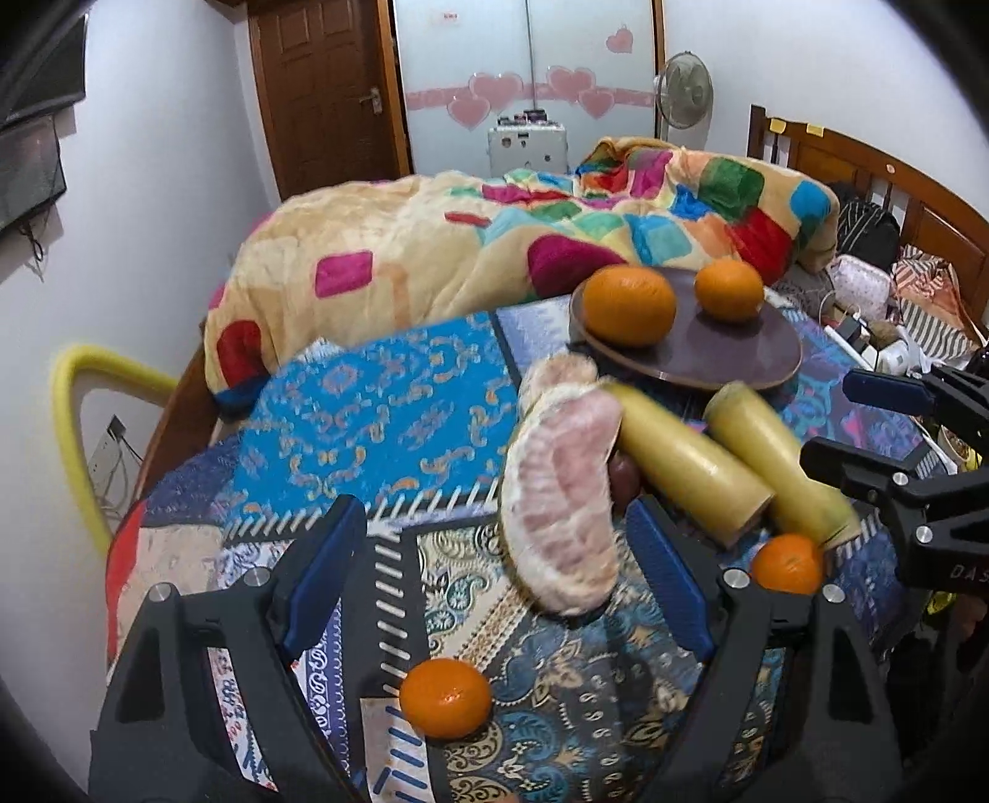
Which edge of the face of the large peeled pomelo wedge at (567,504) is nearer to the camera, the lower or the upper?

the lower edge

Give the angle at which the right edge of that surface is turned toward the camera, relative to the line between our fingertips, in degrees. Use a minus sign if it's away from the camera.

1

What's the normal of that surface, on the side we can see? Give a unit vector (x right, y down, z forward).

x=-0.01, y=-0.56, z=-0.83

